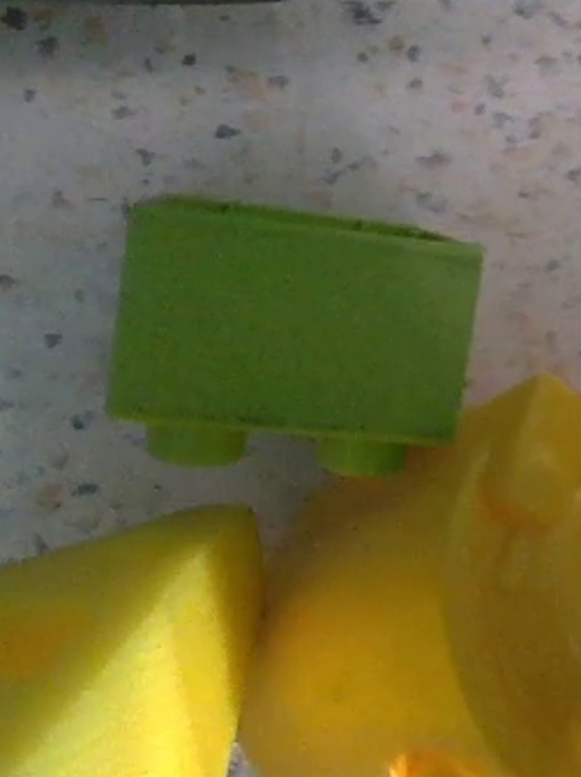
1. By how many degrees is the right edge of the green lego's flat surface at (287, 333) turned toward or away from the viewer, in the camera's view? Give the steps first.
Normal (right, down, forward): x=0.03, y=0.24, z=-0.97
Result: Away by 1 degree
